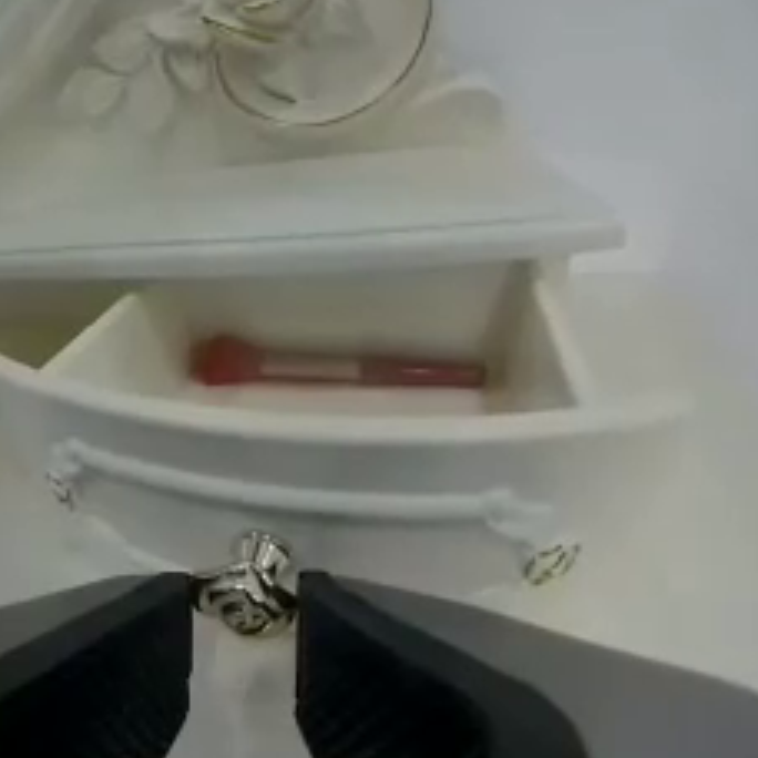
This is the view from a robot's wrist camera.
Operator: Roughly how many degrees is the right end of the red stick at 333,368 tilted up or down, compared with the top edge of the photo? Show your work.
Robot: Ends: right 484,374; left 188,360
Result: 3 degrees down.
